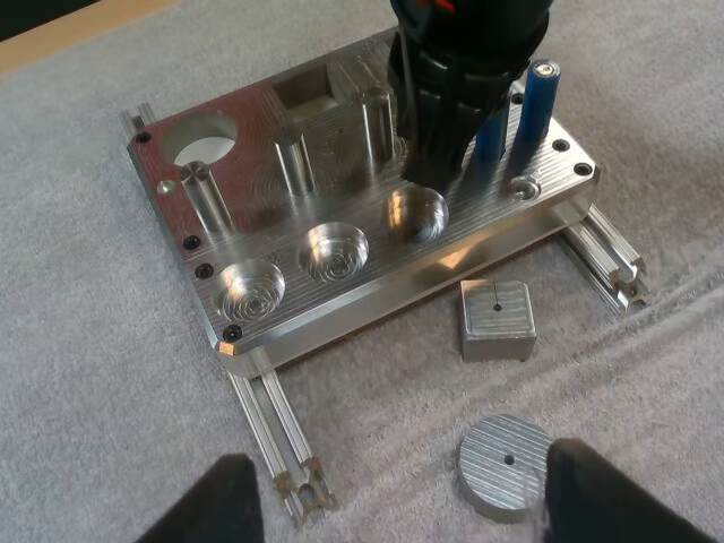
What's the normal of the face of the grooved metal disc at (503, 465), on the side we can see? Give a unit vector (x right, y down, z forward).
[-0.10, -0.53, -0.84]

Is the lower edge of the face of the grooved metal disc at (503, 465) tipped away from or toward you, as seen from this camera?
Toward me.

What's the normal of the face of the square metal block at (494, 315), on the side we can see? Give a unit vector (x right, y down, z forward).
[-0.12, -0.55, -0.83]

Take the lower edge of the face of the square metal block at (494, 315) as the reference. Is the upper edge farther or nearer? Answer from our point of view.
Farther.

